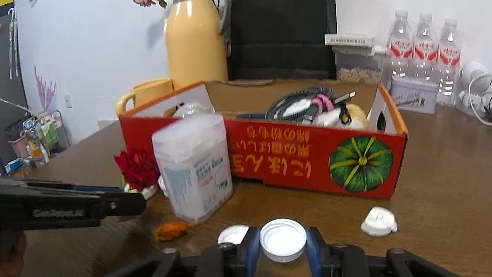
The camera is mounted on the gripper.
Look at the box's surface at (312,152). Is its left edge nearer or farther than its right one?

farther

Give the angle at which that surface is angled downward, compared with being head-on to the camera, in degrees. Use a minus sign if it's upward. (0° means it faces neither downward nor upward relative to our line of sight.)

28

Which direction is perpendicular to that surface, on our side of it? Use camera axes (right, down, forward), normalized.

(-0.35, 0.42, -0.84)

